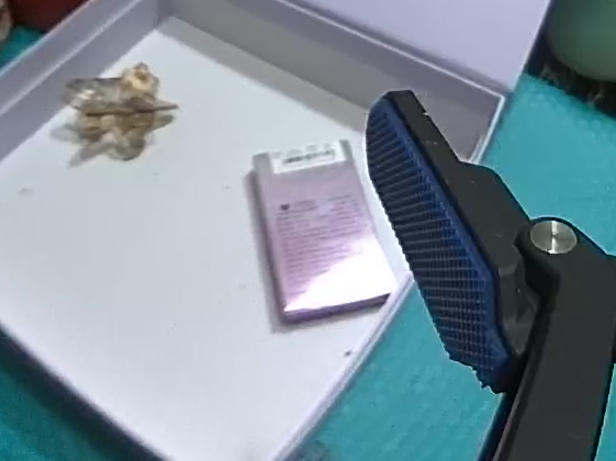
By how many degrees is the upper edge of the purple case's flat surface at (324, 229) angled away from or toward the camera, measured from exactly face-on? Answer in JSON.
{"direction": "away", "degrees": 27}
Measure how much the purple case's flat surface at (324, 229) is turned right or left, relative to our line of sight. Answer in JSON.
{"direction": "right", "degrees": 5}
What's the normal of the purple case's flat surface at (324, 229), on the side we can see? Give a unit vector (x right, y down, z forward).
x=0.06, y=-0.44, z=-0.89
